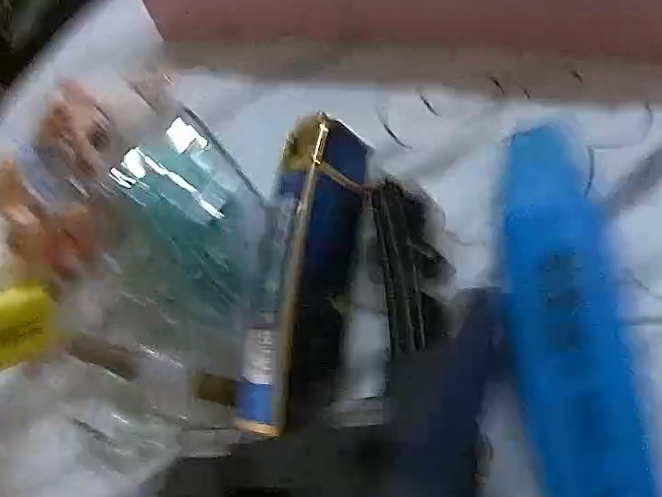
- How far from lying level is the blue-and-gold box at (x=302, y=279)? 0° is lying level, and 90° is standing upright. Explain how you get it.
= Ends: lower (x=284, y=440); upper (x=337, y=120)
Axis, upper to lower (right, down, forward): (-0.19, 0.92, -0.34)
Up: (-0.41, -0.56, -0.72)
Result: 11 degrees
